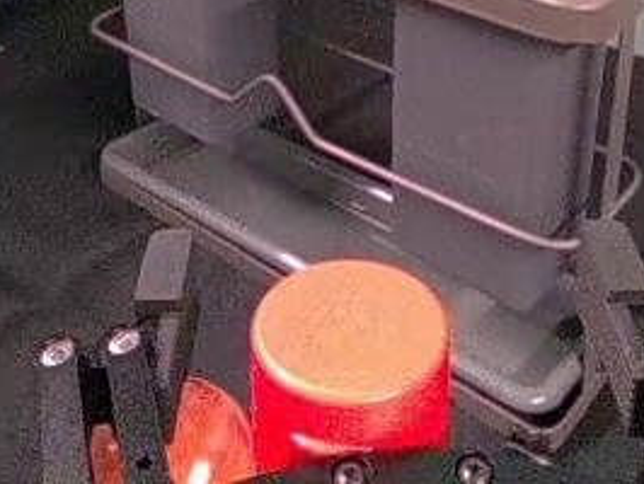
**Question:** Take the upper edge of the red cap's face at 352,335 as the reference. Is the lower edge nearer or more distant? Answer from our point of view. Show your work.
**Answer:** Normal (right, down, forward): (-0.02, -0.79, -0.62)
Result: nearer

